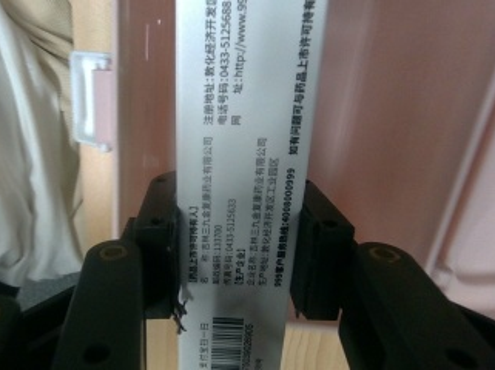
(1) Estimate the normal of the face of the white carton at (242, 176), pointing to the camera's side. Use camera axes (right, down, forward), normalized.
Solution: (0.11, 0.32, -0.94)
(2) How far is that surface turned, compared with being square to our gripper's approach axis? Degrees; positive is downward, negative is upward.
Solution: 2
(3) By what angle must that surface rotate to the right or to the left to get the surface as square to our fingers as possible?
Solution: Turn it 2 degrees right.
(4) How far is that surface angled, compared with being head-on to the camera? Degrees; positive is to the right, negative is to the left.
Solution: 6
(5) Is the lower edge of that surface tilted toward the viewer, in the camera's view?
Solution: No.
